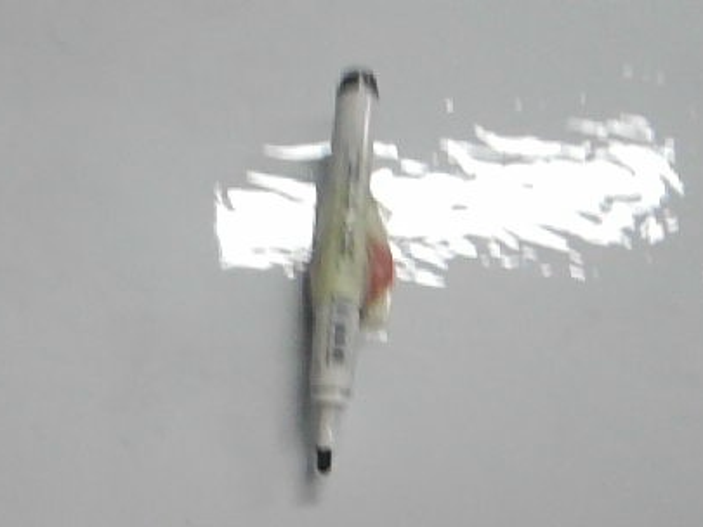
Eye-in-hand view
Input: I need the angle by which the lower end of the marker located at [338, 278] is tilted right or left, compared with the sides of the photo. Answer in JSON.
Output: {"direction": "left", "degrees": 5}
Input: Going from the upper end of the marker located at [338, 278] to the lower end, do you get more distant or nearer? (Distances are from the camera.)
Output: nearer
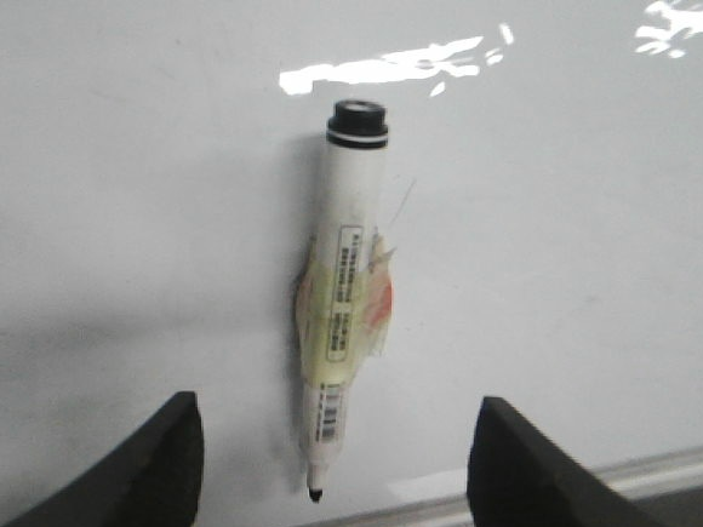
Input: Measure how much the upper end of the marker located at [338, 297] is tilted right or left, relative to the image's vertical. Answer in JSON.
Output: {"direction": "right", "degrees": 7}
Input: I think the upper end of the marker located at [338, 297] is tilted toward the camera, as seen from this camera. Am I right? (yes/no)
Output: yes
